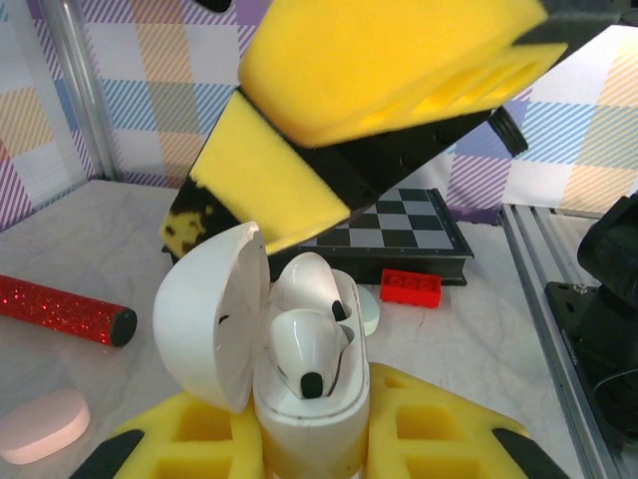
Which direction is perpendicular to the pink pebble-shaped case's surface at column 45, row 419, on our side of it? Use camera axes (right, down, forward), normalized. (0.02, -0.84, -0.55)
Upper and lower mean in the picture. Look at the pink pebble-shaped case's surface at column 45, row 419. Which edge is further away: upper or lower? upper
